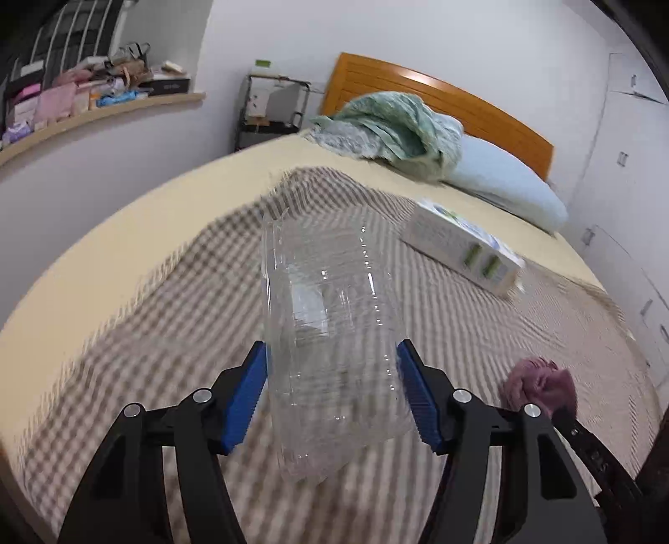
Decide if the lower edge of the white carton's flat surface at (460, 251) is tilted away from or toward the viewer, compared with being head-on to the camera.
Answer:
away
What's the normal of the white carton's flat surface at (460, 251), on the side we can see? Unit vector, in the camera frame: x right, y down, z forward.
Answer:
(-0.43, 0.48, -0.77)
